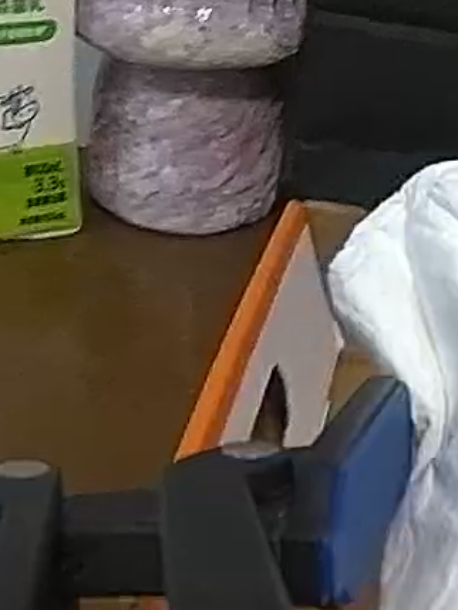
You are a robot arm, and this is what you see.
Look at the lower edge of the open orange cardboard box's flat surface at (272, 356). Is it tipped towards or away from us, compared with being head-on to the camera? Towards.
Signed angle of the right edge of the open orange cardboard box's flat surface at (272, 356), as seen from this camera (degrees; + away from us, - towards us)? 73
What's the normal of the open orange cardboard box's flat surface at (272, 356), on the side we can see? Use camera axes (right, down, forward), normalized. [0.94, -0.09, -0.33]
